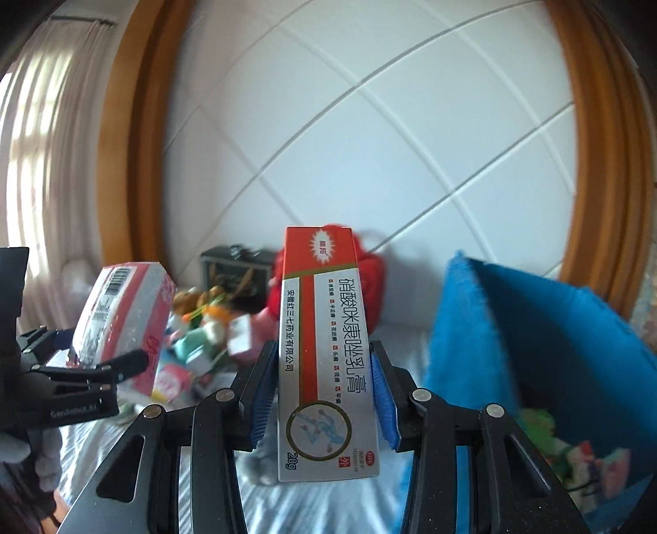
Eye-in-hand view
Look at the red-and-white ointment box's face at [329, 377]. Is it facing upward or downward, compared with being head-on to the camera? up
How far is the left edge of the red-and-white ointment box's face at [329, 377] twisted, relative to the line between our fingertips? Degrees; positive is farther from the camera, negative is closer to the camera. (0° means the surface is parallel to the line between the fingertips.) -2
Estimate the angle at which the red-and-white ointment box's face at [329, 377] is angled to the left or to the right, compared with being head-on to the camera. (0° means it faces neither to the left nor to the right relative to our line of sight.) 3 deg right
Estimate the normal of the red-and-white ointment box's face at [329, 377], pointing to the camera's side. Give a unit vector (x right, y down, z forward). x=0.05, y=-0.64, z=-0.77
